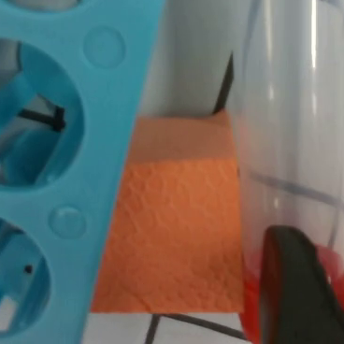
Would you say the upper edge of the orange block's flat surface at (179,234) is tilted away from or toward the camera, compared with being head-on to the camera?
toward
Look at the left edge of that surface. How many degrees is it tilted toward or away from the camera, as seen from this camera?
1° away
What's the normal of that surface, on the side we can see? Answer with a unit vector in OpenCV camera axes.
x=-0.02, y=0.26, z=-0.97
